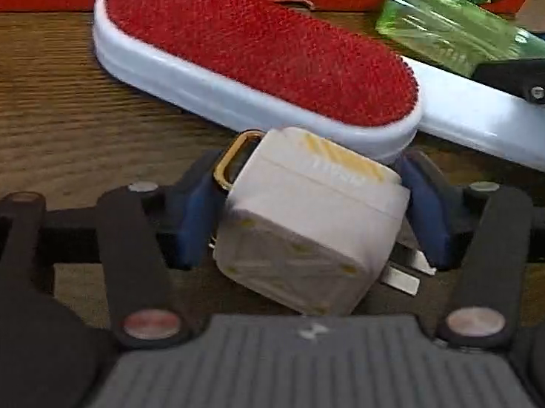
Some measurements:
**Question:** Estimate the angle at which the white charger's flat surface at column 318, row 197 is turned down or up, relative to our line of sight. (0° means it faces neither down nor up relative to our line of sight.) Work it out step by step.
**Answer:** Normal (right, down, forward): x=0.22, y=-0.49, z=-0.85
Result: 31° up.

